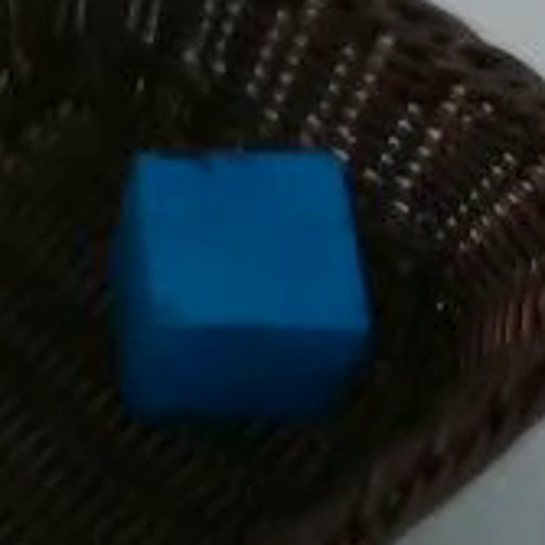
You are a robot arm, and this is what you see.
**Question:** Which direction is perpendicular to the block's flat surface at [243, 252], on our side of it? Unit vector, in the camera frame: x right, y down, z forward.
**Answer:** x=0.20, y=-0.51, z=-0.84

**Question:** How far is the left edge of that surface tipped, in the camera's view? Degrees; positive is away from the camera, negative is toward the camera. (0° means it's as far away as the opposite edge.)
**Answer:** -12

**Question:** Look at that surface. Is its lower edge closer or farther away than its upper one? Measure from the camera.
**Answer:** Closer

